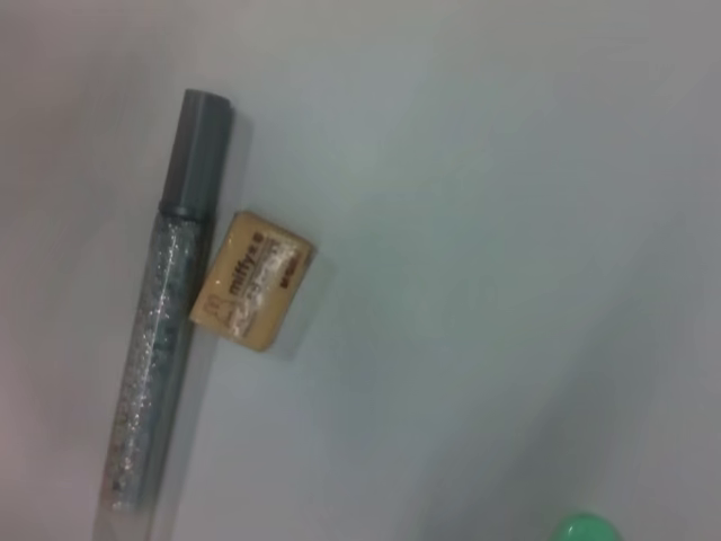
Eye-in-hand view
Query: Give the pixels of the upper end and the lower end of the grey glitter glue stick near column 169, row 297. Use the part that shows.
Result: column 210, row 94 and column 123, row 513
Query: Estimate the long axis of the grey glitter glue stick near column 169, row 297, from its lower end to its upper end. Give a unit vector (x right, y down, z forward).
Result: (0.23, -0.97, -0.10)
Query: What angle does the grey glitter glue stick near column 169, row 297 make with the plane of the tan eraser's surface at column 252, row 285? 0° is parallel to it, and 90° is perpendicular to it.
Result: 1 degree
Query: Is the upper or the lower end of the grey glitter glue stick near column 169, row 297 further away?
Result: the lower end
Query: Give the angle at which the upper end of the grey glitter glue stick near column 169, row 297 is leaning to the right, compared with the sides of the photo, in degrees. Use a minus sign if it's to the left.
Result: 12
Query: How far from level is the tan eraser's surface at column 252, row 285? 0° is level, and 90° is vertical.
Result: 2 degrees
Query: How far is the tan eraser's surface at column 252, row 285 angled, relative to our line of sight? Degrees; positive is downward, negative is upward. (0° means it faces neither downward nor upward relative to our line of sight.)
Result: 6
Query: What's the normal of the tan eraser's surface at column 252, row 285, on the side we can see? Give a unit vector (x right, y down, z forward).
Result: (-0.05, 0.08, -1.00)
